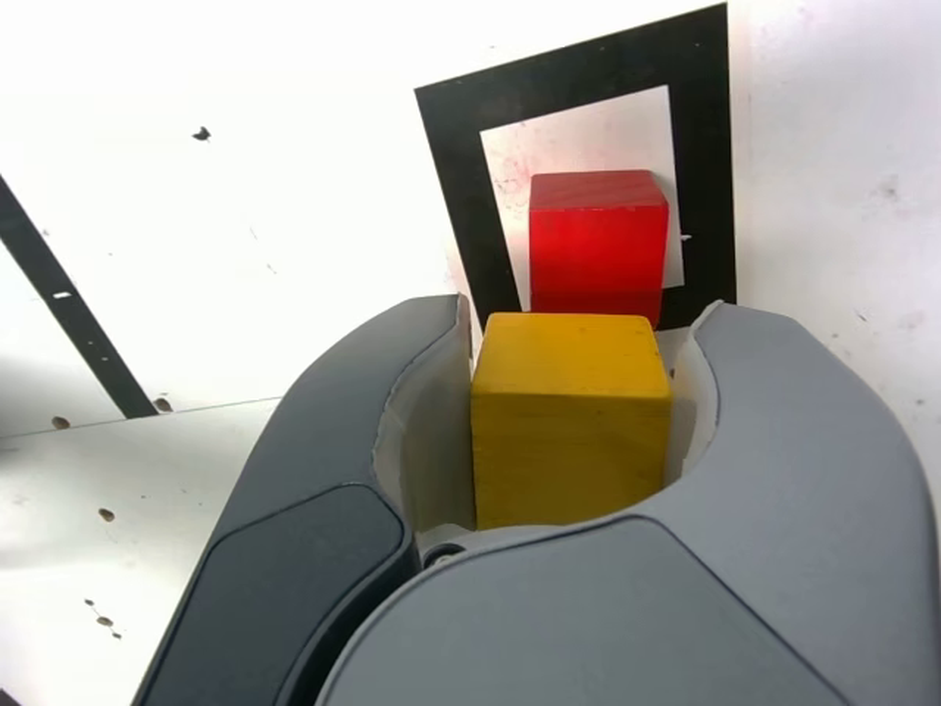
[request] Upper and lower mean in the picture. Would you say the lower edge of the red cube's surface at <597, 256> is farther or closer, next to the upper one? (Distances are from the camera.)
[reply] farther
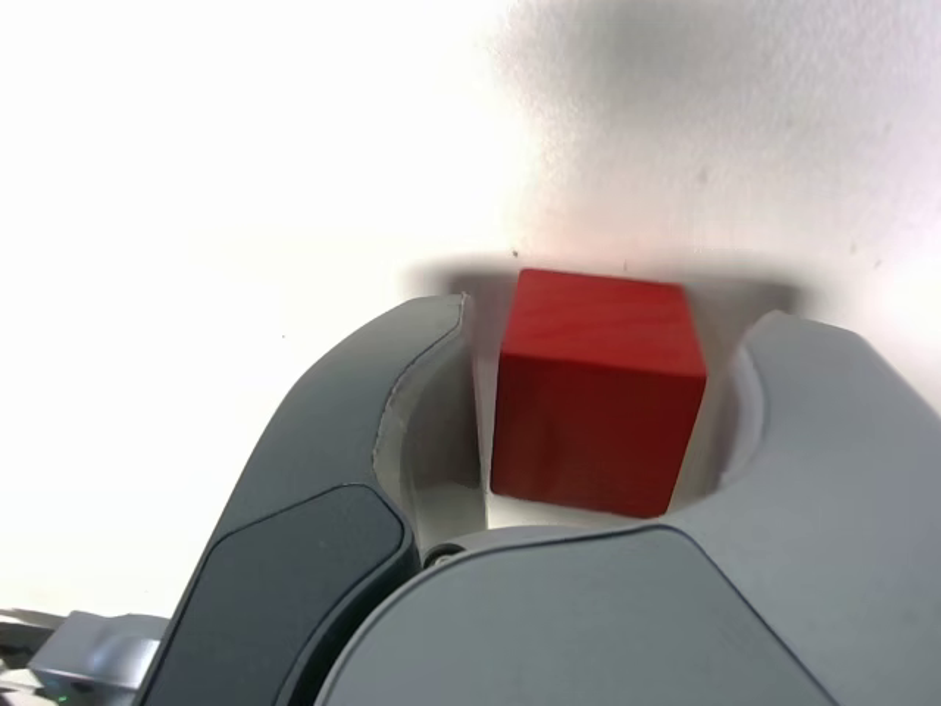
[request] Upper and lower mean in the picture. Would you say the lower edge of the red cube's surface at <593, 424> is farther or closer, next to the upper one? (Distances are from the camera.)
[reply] farther
